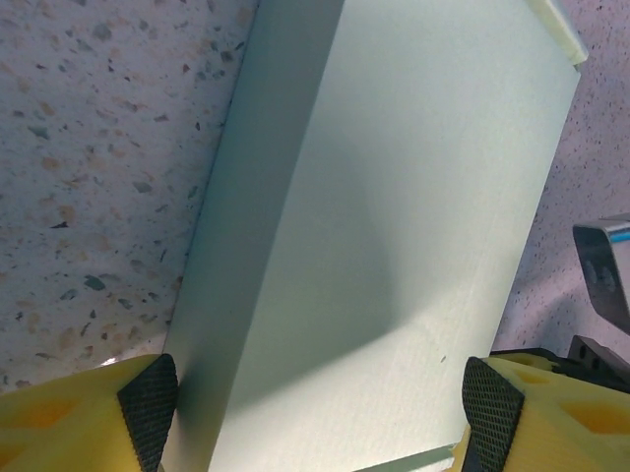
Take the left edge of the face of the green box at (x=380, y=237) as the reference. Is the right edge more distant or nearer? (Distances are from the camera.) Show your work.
Normal (right, down, forward): [0.54, 0.21, -0.81]
Result: more distant
